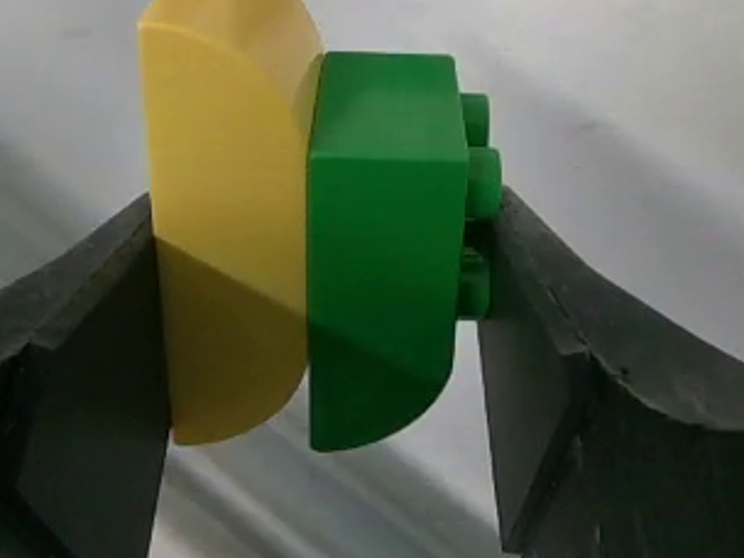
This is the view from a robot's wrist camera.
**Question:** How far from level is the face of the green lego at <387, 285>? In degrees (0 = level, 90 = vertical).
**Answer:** 24 degrees

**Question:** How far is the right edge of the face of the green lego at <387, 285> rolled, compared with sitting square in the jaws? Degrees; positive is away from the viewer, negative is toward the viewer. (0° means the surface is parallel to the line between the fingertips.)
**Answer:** -3

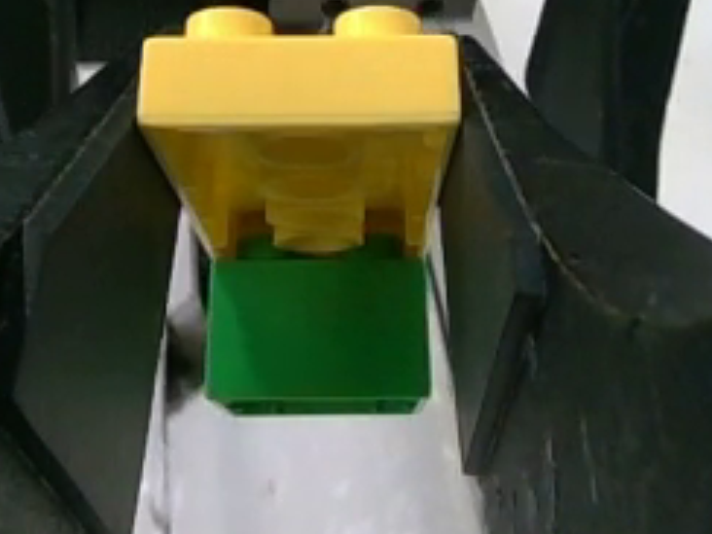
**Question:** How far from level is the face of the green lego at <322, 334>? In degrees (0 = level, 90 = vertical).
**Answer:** 34 degrees

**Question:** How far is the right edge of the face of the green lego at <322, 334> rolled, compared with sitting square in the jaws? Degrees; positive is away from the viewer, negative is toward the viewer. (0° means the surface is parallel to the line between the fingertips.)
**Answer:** 1

